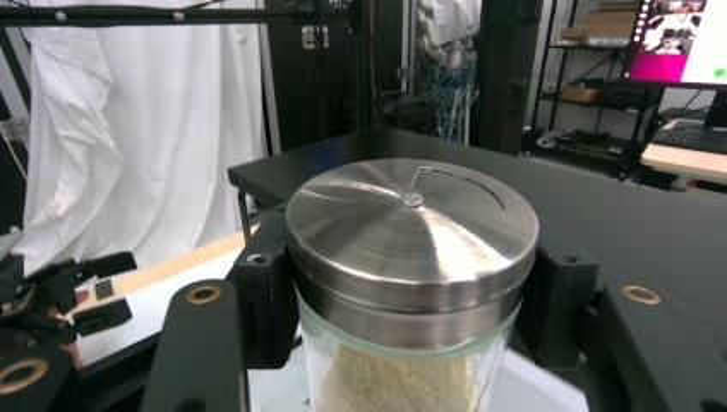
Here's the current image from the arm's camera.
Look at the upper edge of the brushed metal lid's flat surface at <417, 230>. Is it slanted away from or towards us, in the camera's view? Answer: away
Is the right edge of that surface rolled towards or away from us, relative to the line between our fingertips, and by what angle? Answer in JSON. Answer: {"direction": "none", "degrees": 0}
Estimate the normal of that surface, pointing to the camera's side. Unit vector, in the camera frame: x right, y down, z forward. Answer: (0.01, -0.86, -0.51)
